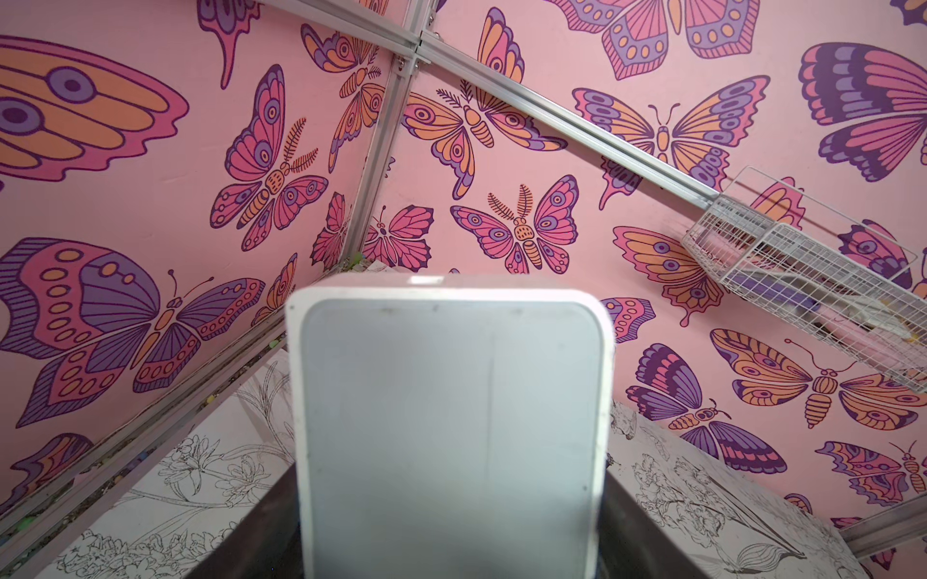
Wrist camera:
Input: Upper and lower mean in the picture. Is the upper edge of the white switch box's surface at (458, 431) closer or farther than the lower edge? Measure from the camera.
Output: closer
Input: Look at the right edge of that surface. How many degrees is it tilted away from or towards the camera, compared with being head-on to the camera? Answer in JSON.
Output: {"direction": "away", "degrees": 4}
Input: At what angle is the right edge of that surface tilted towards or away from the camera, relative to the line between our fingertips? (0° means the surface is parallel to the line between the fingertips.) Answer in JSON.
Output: {"direction": "none", "degrees": 0}
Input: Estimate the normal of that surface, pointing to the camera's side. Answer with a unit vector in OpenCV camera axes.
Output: x=0.07, y=0.20, z=-0.98
